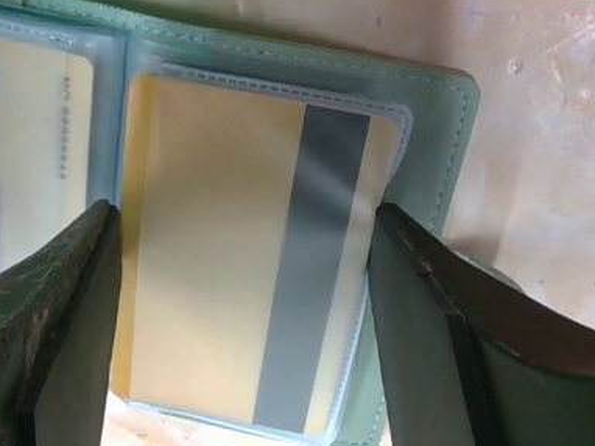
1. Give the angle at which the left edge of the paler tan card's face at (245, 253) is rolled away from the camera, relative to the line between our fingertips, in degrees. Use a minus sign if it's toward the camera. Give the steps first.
Normal (right, down, forward): (-0.09, 0.51, -0.86)
Line between the fingertips: (1.00, 0.00, 0.05)
Result: 7
